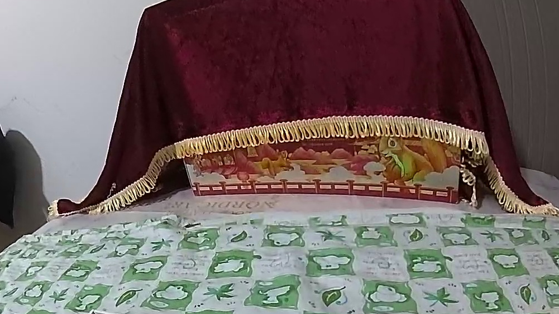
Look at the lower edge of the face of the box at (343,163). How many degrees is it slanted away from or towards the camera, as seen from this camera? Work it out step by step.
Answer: Normal (right, down, forward): [-0.23, 0.33, -0.92]
Result: Away by 20°.
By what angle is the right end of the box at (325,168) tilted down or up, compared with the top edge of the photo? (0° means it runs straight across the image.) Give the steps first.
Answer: Ends: right (461,173); left (187,179)
Result: Up by 1°.
